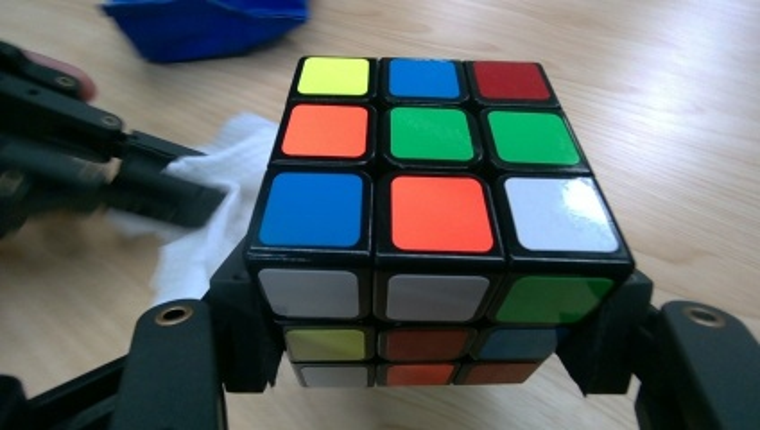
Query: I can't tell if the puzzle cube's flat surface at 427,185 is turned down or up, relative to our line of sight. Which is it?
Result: Up.
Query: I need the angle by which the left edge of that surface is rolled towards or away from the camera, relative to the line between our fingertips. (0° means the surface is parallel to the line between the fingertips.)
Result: Towards by 1 degree.
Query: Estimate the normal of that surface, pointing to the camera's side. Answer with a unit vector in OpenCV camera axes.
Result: x=0.03, y=-0.58, z=-0.82
